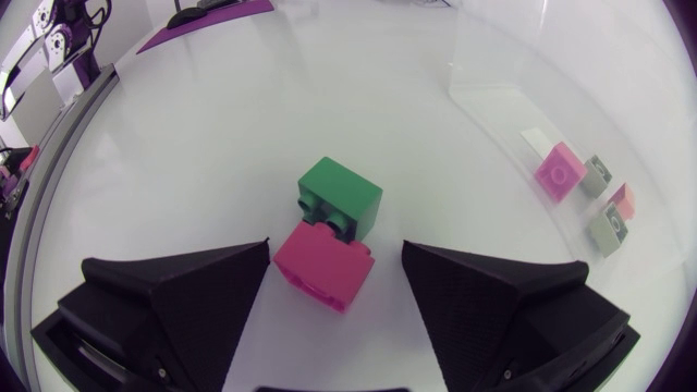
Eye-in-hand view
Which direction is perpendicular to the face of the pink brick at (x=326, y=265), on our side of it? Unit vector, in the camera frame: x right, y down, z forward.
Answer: [0.02, -0.50, -0.86]
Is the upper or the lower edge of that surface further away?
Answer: The upper edge.
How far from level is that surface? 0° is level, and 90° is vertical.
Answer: 5 degrees.
